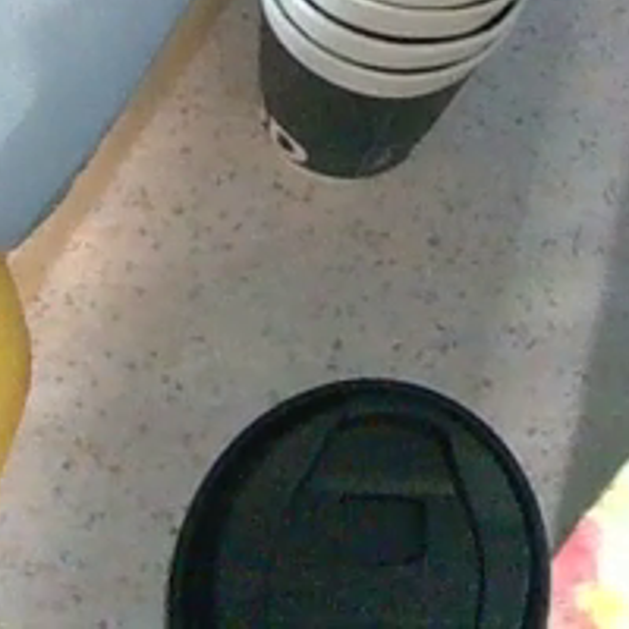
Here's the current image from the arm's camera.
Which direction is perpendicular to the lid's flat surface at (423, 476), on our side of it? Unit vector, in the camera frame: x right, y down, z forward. x=0.05, y=-0.19, z=-0.98
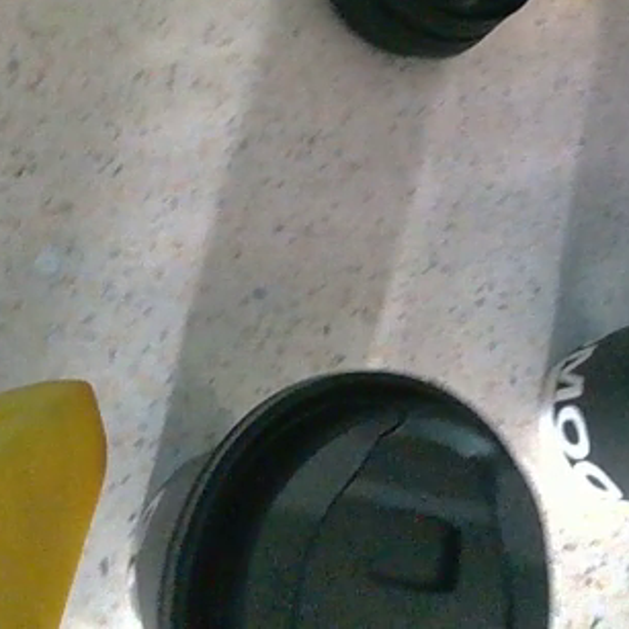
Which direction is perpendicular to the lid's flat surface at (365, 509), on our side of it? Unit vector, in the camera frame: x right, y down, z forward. x=0.41, y=-0.07, z=-0.91
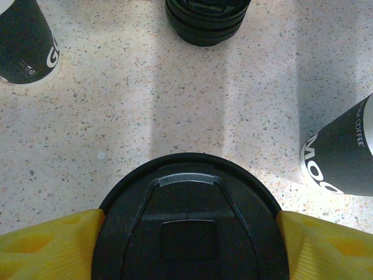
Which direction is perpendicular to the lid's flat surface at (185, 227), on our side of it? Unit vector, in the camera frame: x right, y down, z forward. x=0.03, y=-0.43, z=-0.90
